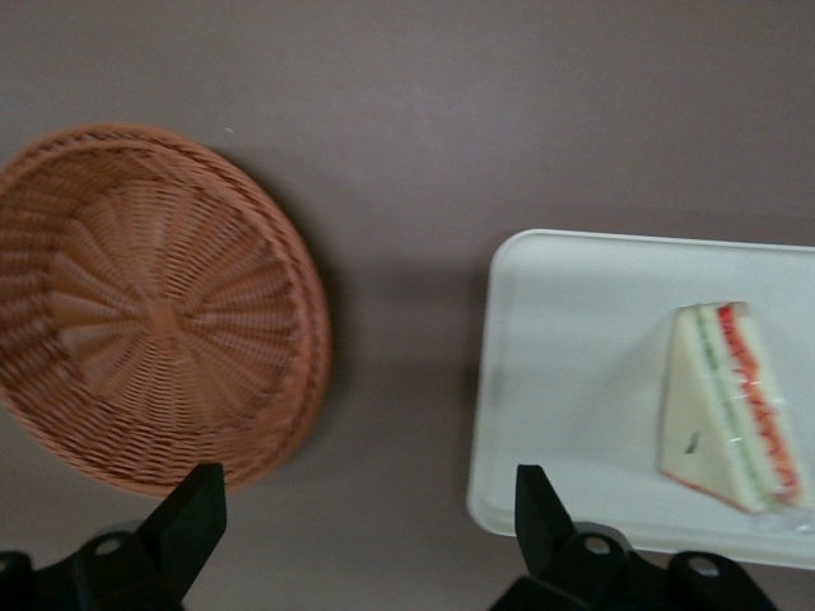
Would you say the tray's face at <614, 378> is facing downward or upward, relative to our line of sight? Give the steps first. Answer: Normal (right, down, forward): x=-0.11, y=0.23, z=-0.97
Result: Down.
